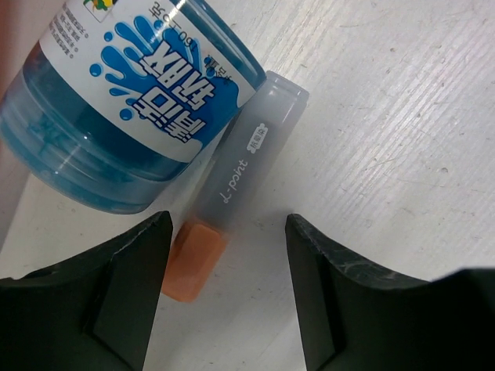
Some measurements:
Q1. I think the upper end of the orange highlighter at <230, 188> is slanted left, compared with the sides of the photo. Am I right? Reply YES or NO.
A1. NO

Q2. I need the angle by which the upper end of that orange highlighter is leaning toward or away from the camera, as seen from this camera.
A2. Toward the camera by 5 degrees.

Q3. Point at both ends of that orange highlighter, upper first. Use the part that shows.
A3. <286, 79> and <173, 298>

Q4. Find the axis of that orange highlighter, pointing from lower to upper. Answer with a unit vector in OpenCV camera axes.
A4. x=0.46, y=-0.89, z=-0.04

